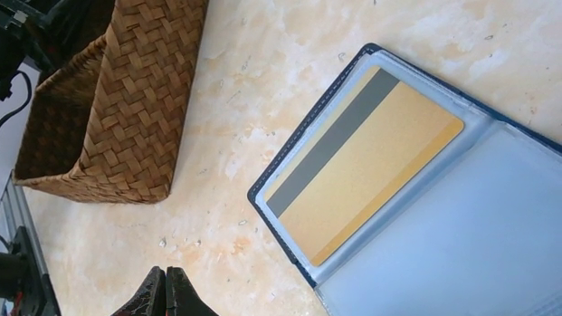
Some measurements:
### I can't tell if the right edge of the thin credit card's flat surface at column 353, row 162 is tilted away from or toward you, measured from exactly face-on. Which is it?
Toward me

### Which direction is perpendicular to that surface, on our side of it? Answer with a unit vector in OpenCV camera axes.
(-0.63, -0.29, -0.73)

